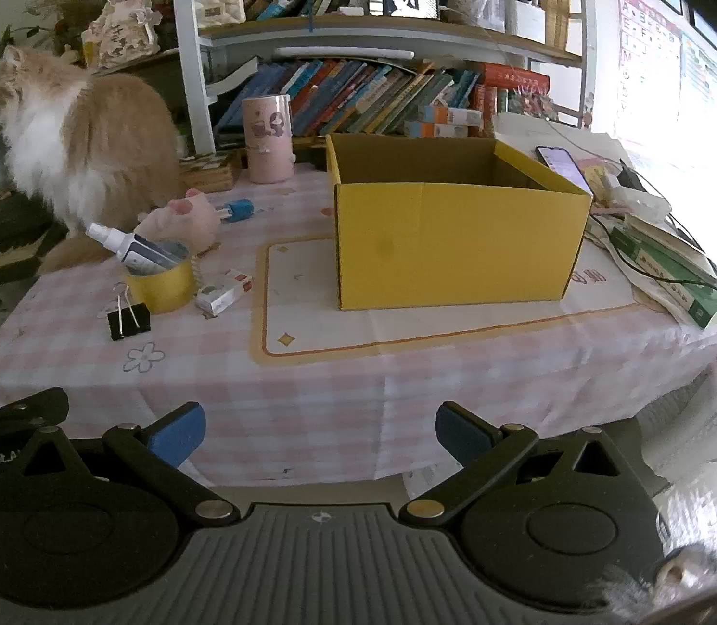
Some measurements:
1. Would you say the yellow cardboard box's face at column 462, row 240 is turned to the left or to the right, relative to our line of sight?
To the right.
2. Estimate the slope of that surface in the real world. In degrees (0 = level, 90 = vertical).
90 degrees.
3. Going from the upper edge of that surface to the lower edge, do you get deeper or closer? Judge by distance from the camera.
Deeper.
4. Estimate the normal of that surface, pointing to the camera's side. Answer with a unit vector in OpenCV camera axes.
(0.11, 0.63, -0.77)
